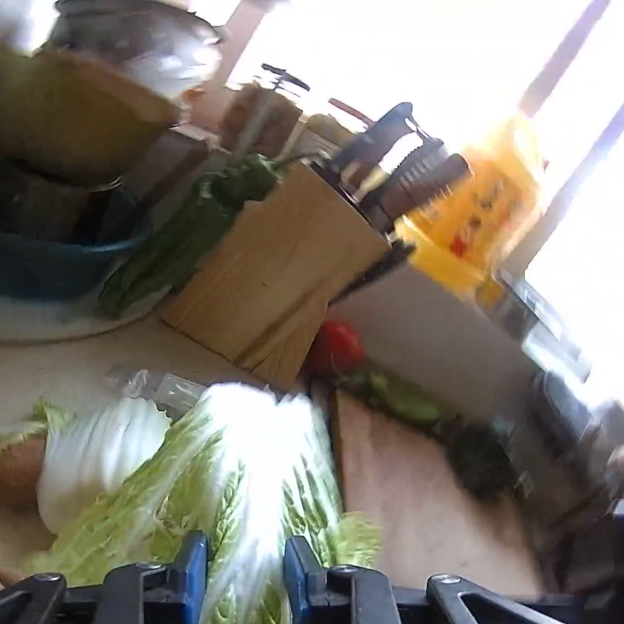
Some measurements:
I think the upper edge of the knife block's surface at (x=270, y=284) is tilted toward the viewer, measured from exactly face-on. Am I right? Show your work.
Normal (right, down, forward): x=-0.09, y=0.38, z=-0.92
Result: yes
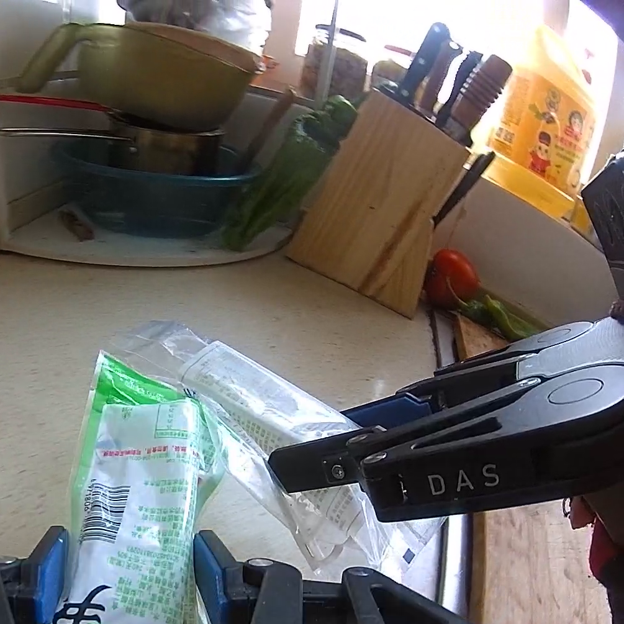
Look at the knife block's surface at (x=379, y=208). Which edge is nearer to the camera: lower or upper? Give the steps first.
Normal (right, down, forward): x=-0.32, y=0.38, z=-0.87
Result: upper
